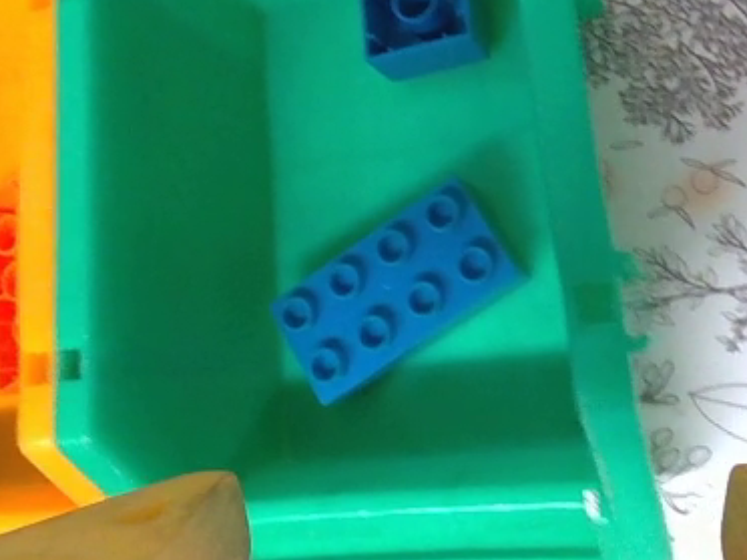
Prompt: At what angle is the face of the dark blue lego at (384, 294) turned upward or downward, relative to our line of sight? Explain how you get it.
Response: Normal (right, down, forward): (-0.36, -0.05, -0.93)
Result: Up by 2°

